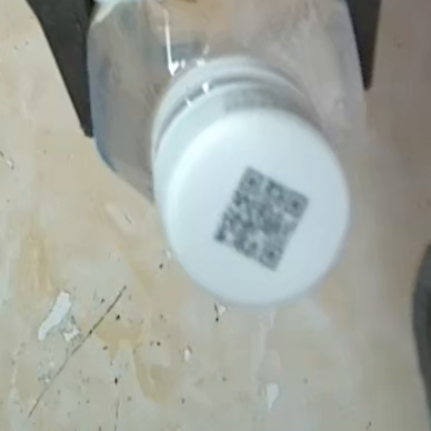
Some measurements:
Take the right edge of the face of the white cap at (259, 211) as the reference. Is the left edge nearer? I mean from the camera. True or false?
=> True
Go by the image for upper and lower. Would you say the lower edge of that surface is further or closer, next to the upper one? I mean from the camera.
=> Further
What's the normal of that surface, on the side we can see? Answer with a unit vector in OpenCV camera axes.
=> x=0.09, y=0.46, z=-0.88
